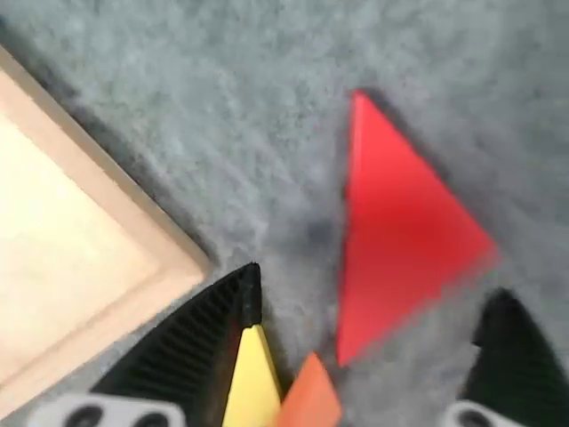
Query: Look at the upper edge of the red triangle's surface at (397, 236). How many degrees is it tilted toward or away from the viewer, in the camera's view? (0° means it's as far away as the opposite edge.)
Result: toward by 25 deg
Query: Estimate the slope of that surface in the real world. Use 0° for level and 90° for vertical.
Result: 2 deg
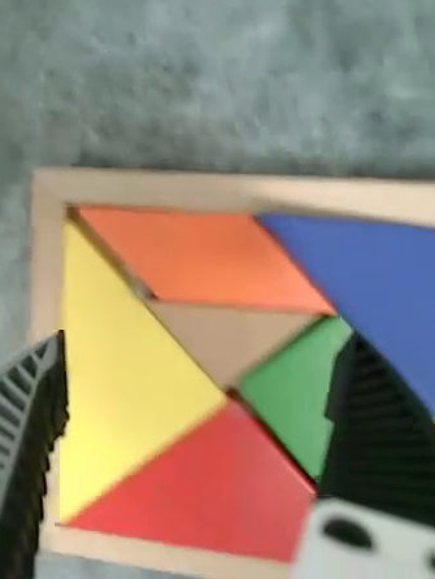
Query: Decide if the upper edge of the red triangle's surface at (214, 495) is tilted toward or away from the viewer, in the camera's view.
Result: toward
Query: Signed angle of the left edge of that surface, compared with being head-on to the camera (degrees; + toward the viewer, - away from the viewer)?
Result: -4
